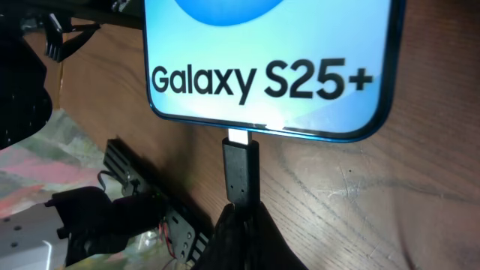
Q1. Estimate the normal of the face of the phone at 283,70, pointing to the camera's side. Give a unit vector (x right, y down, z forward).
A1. (-0.48, 0.20, -0.85)

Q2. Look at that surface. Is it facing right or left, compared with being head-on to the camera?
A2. left

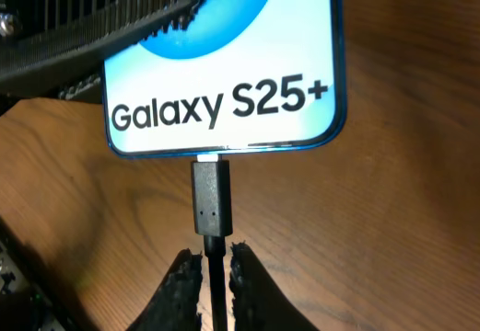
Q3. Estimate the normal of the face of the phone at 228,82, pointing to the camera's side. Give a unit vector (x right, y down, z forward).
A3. (-0.30, 0.09, -0.95)

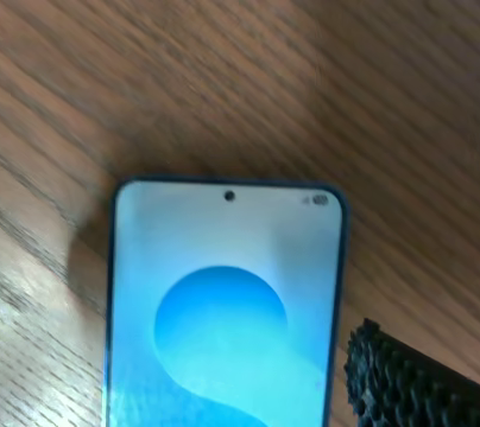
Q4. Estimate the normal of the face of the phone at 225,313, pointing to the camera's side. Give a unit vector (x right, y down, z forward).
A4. (0.19, 0.08, -0.98)

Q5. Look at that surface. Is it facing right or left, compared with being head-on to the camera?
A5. right

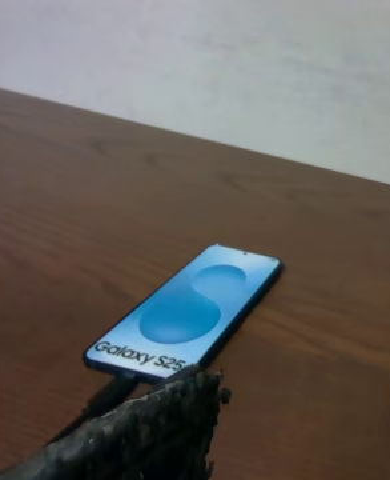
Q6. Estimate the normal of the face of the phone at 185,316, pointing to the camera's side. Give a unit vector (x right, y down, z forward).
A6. (-0.06, -0.85, -0.52)

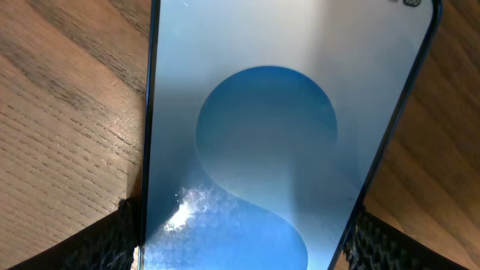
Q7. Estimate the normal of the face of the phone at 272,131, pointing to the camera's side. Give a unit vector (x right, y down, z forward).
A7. (-0.01, 0.31, -0.95)

